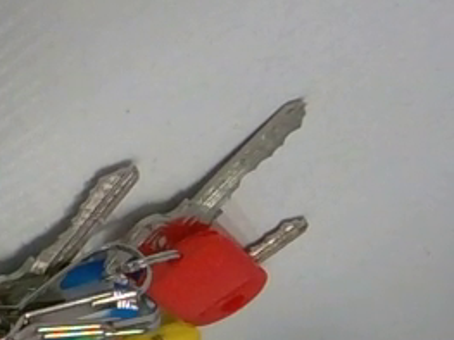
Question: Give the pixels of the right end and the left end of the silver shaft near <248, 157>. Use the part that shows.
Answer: <305, 101> and <195, 210>

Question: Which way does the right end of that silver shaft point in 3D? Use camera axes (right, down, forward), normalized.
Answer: [0.64, -0.75, -0.17]

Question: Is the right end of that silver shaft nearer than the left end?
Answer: yep

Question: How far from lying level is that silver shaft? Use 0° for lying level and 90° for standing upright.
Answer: 3 deg

